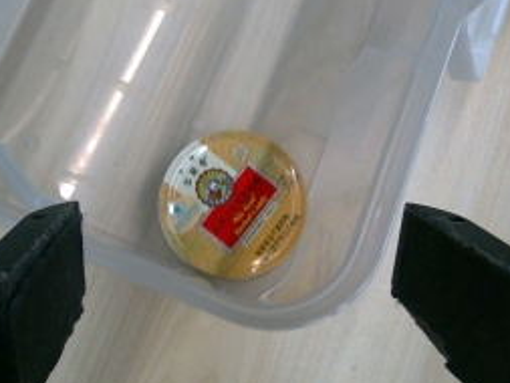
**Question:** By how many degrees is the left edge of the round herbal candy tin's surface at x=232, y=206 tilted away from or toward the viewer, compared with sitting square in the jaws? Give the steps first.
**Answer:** Normal (right, down, forward): x=0.15, y=-0.14, z=-0.98
Line between the fingertips: x=0.99, y=0.00, z=0.12
Result: 2° toward

